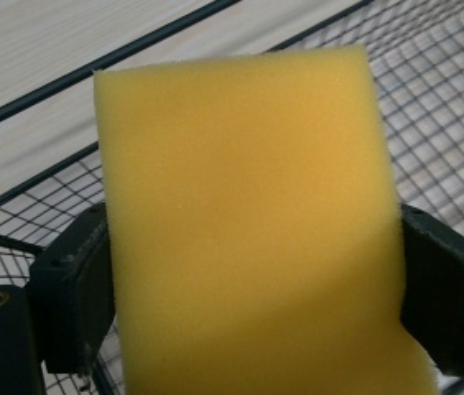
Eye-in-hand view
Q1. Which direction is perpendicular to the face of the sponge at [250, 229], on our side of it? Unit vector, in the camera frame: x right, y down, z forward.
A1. [0.09, -0.07, -0.99]

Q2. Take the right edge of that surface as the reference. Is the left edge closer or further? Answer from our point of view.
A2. Closer

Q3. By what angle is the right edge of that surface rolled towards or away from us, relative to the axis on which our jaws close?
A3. Away by 3°

